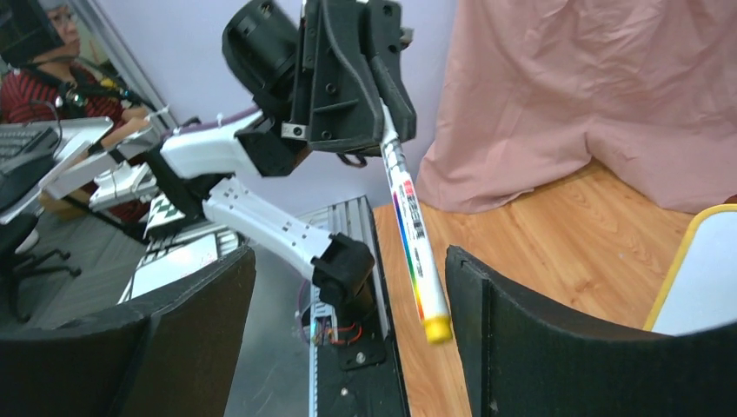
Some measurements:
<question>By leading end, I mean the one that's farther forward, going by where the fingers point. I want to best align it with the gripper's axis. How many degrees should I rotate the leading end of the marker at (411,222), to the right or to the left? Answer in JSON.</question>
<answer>{"turn": "right", "degrees": 7}</answer>
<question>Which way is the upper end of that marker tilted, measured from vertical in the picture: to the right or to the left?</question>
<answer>Left</answer>
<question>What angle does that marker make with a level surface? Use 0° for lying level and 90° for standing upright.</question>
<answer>11 degrees</answer>
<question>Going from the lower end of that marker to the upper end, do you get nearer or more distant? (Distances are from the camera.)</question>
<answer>More distant</answer>
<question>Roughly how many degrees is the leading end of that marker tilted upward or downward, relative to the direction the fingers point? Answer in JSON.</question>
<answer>{"direction": "down", "degrees": 1}</answer>
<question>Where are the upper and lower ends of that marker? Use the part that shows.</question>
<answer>(381,106) and (441,343)</answer>
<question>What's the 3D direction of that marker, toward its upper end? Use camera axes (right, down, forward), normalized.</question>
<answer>[-0.12, -0.75, 0.65]</answer>
